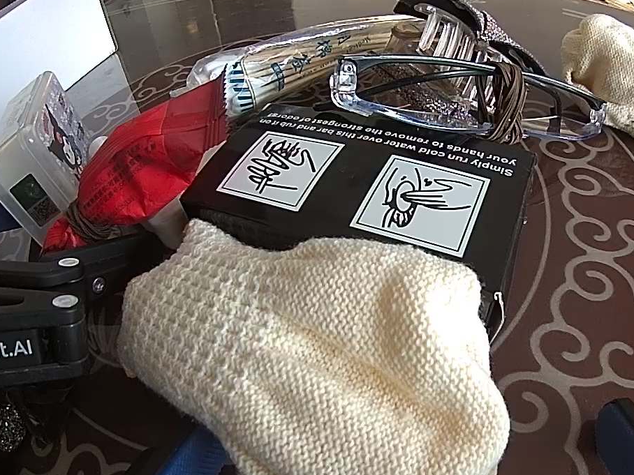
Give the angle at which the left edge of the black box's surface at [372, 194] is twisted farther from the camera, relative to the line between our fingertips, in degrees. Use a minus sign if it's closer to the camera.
1
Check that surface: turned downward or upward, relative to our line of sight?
up
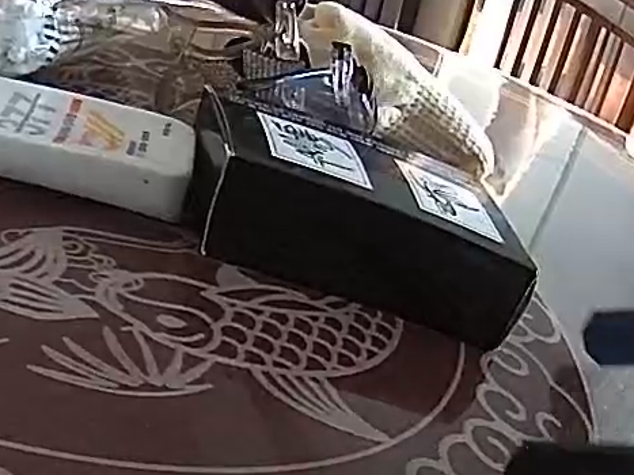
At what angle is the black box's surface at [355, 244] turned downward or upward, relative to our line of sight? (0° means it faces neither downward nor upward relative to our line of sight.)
31° down
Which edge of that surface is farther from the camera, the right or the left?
right
